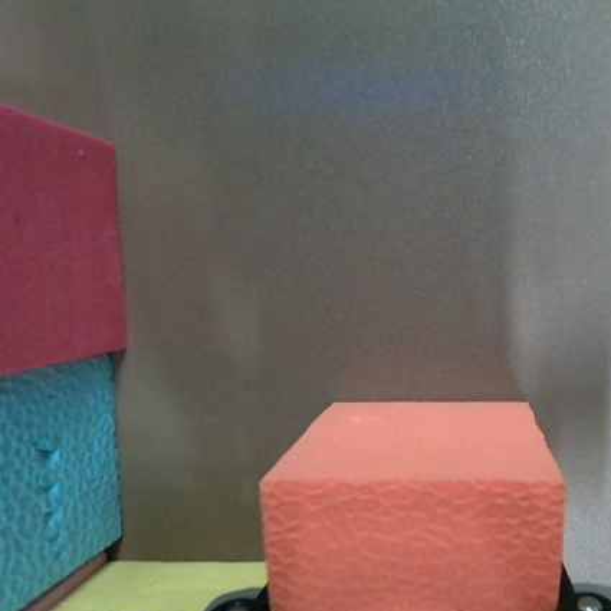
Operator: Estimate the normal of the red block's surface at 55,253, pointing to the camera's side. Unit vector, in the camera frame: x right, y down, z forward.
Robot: x=0.96, y=0.00, z=-0.28
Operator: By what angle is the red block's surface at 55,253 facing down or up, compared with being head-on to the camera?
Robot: Up by 3 degrees.
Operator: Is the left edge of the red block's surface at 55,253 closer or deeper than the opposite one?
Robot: Closer.
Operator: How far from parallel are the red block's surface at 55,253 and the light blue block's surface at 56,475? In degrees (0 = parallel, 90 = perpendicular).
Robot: 0 degrees.
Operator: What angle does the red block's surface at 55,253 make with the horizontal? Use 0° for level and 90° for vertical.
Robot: 90 degrees.
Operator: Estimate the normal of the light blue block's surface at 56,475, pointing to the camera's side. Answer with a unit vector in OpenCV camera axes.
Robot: x=0.96, y=0.01, z=-0.27
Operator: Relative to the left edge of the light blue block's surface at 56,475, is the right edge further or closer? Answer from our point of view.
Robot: Further.
